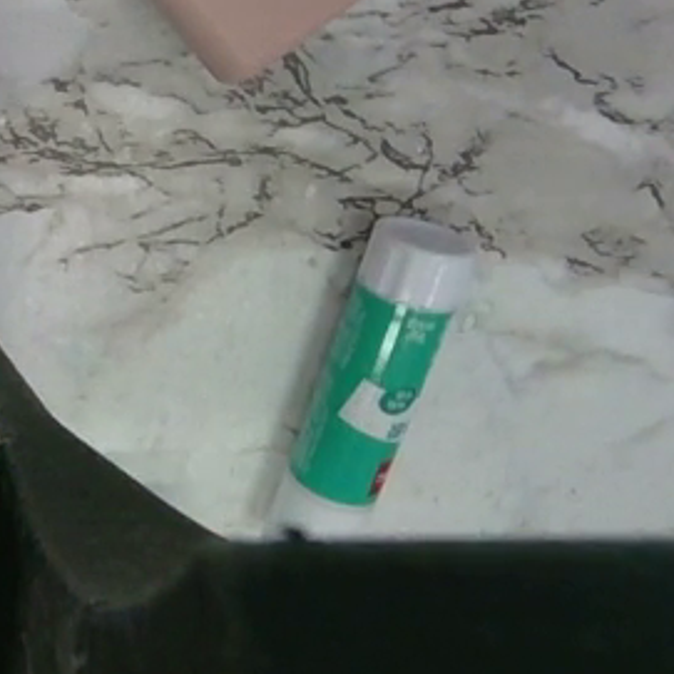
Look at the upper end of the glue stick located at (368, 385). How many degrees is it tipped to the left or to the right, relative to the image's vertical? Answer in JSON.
{"direction": "right", "degrees": 22}
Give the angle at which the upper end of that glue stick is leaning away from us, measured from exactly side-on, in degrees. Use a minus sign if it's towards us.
-25
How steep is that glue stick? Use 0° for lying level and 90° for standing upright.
1°
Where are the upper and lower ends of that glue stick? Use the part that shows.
(432, 225) and (305, 545)
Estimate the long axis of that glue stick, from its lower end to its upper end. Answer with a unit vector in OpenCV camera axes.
(0.32, -0.87, -0.38)
